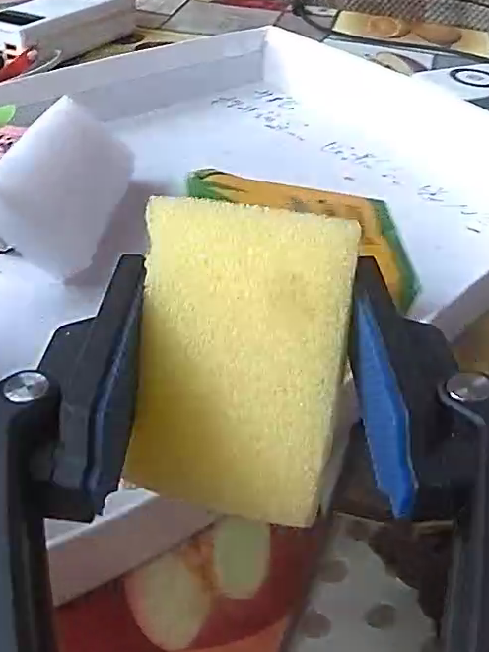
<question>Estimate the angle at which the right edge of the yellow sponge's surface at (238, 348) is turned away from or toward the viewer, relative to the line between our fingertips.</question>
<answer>Toward the viewer by 5°</answer>
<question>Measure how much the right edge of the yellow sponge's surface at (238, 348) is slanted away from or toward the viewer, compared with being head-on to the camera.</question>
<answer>Toward the viewer by 5°</answer>
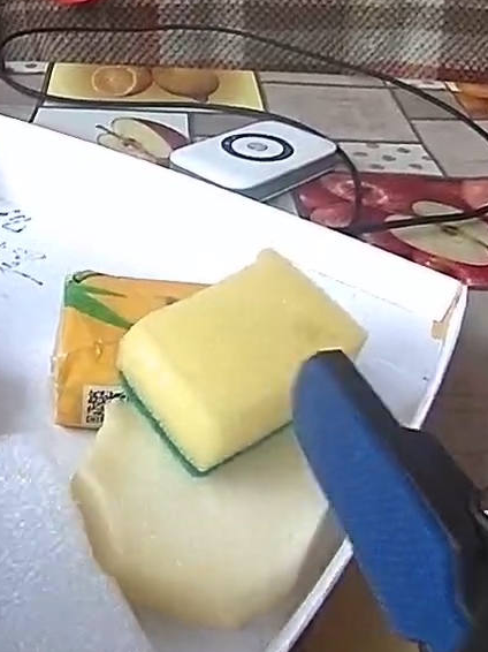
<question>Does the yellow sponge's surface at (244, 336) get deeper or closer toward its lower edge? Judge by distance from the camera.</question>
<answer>Closer</answer>
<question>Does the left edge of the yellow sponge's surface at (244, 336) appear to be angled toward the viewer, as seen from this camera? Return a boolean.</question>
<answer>True</answer>
